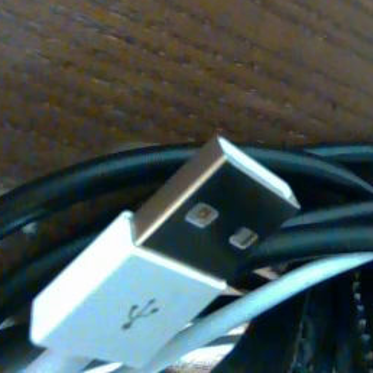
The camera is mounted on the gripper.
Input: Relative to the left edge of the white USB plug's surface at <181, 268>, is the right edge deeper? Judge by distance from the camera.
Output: yes
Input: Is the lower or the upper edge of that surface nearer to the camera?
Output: upper
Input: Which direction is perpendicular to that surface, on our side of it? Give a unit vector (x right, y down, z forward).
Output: (0.13, 0.59, -0.79)
